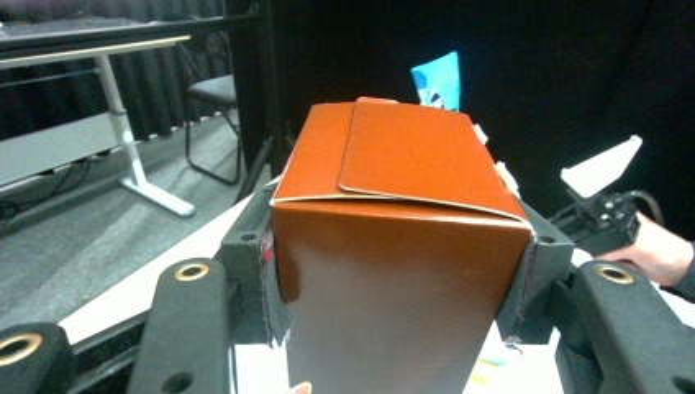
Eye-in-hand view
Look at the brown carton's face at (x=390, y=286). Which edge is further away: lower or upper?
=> lower
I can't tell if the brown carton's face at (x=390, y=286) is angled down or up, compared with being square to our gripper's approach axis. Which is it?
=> down
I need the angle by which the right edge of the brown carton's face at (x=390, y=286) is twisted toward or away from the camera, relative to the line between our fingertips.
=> toward by 2°
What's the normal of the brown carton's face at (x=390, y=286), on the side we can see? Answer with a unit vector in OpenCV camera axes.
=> [-0.04, 0.49, -0.87]
